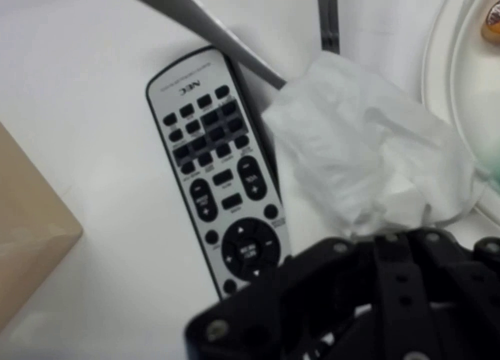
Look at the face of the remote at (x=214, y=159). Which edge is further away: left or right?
Left.
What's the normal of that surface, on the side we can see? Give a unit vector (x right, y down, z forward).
(-0.42, -0.06, -0.91)
